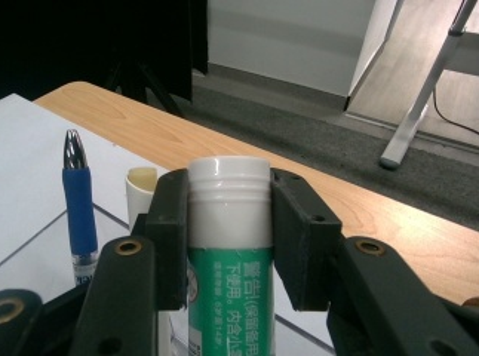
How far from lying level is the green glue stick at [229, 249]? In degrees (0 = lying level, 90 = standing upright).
39 deg.

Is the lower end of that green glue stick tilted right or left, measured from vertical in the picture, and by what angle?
2 deg right.

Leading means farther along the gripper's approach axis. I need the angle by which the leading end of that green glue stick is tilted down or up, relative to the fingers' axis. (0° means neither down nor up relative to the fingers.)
65 deg up.

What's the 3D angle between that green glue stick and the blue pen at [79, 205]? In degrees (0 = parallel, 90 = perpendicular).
19 deg.

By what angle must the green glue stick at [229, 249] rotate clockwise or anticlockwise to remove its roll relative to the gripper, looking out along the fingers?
Turn it 2 deg clockwise.

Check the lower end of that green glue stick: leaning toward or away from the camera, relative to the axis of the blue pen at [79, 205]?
Toward.

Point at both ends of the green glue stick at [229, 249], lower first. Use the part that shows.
[234, 355] and [225, 156]

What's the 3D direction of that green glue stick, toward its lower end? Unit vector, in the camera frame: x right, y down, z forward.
[0.05, 0.99, -0.13]

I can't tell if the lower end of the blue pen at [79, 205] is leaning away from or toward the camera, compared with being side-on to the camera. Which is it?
Away.

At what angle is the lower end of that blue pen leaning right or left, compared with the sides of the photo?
6 deg right.

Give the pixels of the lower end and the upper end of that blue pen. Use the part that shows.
[87, 282] and [72, 129]

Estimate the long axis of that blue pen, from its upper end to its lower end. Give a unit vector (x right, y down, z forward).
[0.00, 0.98, 0.20]

